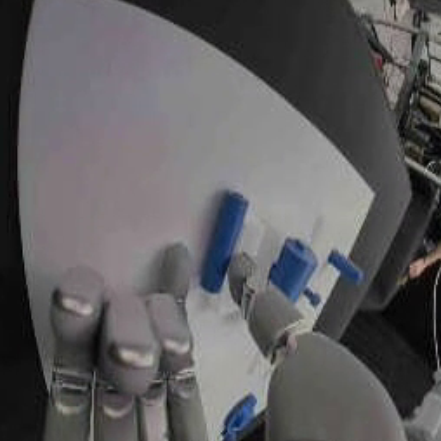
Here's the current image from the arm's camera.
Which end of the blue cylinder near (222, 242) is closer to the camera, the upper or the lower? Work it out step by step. Ends: lower (206, 290); upper (240, 195)
Axis, upper to lower (right, down, forward): x=-0.37, y=0.87, z=0.32
Result: Upper
